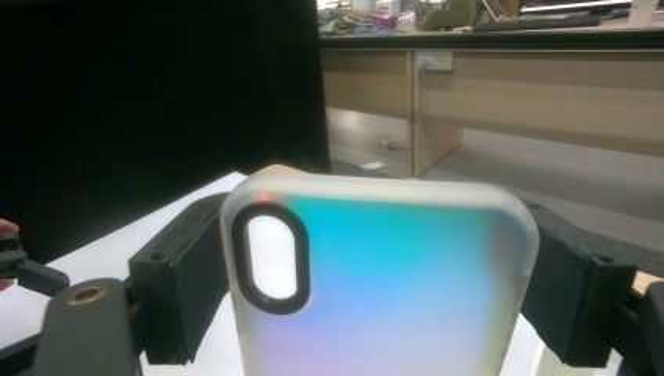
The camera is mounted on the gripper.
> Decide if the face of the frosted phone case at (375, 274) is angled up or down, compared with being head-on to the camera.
Down.
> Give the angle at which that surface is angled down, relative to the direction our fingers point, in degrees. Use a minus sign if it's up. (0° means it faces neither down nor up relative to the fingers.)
2
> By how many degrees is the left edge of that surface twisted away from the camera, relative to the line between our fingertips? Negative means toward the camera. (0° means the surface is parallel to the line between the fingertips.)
4
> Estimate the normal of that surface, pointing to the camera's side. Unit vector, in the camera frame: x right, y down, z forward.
(-0.07, 0.35, -0.94)
